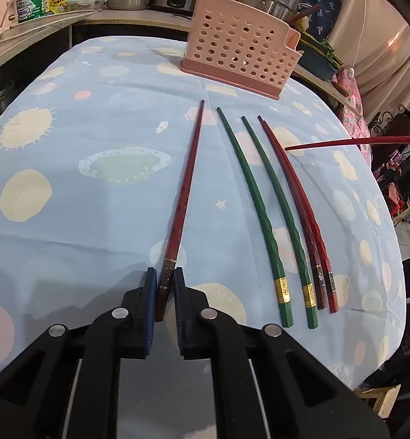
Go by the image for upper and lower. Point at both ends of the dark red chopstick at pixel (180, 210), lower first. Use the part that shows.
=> (156, 321) and (202, 100)
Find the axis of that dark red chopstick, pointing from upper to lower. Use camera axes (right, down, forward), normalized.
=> x=-0.12, y=0.86, z=-0.50
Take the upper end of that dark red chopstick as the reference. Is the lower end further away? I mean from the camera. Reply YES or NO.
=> NO
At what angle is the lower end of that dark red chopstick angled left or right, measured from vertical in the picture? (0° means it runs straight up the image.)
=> 12 deg left
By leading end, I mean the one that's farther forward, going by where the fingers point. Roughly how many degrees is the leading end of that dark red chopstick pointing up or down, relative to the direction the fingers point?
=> 46 deg up
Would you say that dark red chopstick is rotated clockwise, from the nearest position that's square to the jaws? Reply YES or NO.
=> YES
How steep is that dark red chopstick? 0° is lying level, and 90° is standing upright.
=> 0 deg
